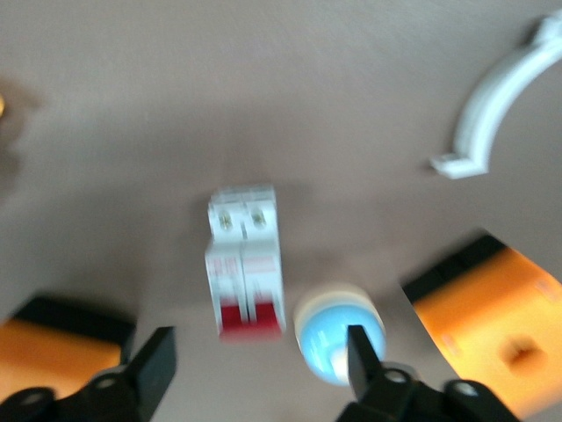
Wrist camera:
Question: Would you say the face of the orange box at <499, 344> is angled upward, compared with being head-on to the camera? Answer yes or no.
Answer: No

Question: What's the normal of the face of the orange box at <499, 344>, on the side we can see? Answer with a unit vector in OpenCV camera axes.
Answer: (0.01, 0.35, -0.94)

